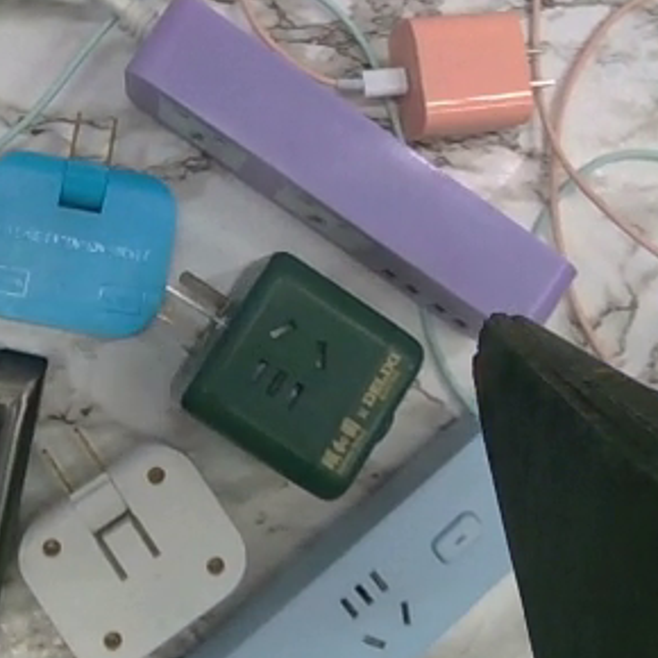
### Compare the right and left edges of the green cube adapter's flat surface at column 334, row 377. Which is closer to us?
the left edge

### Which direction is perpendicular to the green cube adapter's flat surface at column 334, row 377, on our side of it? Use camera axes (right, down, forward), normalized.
(0.24, -0.02, -0.97)

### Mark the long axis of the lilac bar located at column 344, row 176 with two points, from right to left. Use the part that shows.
column 548, row 316 and column 144, row 40

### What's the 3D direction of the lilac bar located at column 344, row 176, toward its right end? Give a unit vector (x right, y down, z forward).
(0.82, 0.54, 0.18)

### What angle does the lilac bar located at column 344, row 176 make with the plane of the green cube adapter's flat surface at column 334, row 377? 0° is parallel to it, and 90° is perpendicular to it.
0°

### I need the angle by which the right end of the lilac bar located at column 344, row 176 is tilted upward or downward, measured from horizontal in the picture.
downward by 34°

